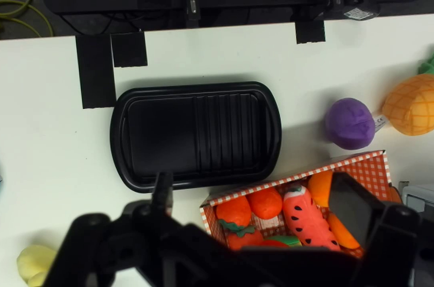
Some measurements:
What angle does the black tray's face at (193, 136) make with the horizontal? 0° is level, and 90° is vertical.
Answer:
0 degrees
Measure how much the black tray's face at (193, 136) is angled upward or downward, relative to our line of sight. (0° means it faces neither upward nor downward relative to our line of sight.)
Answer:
6 degrees downward
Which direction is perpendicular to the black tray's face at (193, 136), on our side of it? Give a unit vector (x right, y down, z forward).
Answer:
[0.21, 0.13, -0.97]
